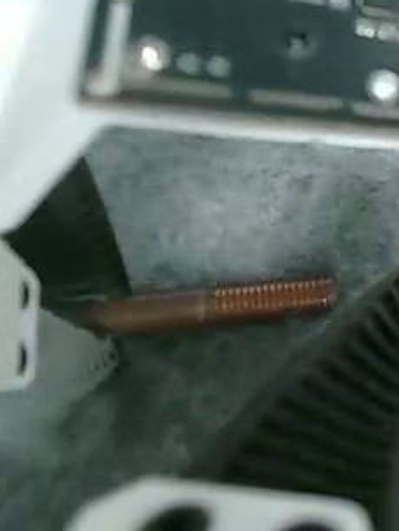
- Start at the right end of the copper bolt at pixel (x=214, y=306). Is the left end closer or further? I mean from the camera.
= Further
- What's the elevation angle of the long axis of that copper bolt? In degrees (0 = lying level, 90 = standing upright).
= 5 degrees
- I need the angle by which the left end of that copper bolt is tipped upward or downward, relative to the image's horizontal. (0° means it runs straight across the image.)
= Down by 7 degrees
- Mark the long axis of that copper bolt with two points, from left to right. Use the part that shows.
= (x=78, y=322) and (x=336, y=291)
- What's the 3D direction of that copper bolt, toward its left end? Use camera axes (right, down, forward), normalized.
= [-0.99, 0.07, 0.16]
